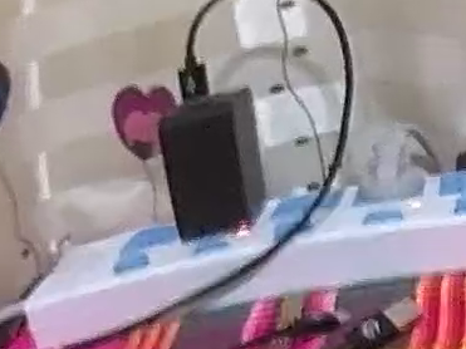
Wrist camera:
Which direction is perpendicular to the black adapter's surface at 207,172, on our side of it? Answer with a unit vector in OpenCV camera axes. [-0.18, 0.29, -0.94]
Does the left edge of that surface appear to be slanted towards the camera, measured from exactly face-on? No.
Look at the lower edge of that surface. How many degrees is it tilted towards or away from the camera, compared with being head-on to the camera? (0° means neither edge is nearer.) 17 deg away.
